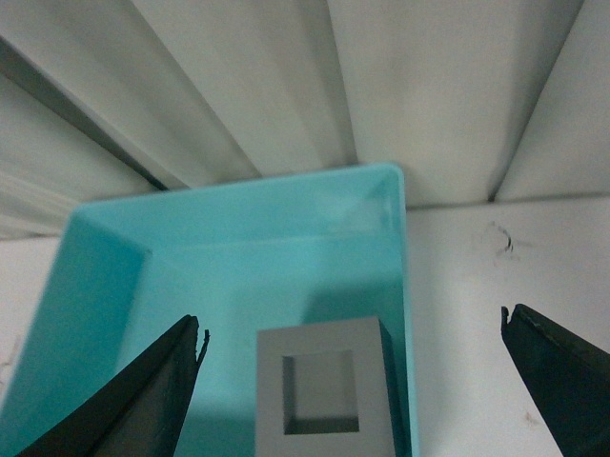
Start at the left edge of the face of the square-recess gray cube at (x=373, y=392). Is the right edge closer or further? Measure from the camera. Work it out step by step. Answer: Normal (right, down, forward): x=-0.32, y=-0.44, z=-0.84
Result: closer
